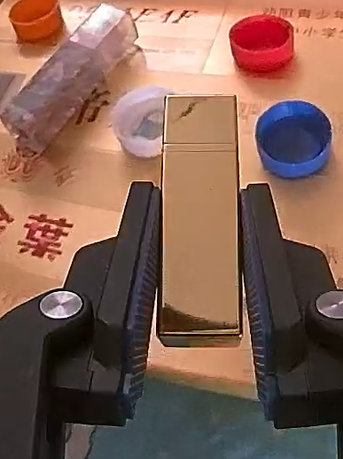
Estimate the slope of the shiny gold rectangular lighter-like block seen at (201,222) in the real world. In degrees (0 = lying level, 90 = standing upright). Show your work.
Ends: upper (204,95); lower (198,348)
Axis, lower to upper (right, down, forward): (0.05, -0.94, 0.33)
Up: (-0.17, -0.44, -0.88)
Result: 7 degrees

